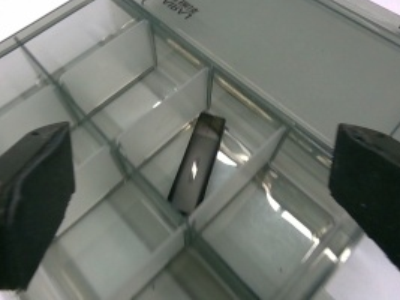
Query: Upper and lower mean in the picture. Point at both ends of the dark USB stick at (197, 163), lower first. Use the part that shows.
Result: (180, 212) and (214, 116)
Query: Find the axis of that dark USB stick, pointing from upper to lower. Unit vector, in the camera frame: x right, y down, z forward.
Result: (-0.32, 0.87, -0.37)
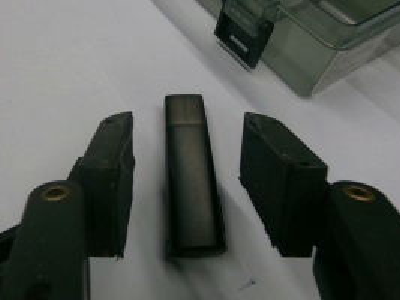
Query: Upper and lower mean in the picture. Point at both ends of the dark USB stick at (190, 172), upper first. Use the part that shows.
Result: (182, 94) and (198, 256)
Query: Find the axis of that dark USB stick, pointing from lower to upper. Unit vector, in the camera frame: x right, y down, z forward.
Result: (-0.11, -0.86, 0.50)
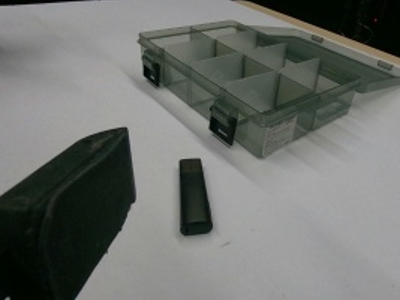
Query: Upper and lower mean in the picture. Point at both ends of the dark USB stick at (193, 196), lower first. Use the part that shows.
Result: (197, 234) and (189, 158)
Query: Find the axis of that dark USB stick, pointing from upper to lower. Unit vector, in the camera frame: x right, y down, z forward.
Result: (0.09, 0.59, -0.80)
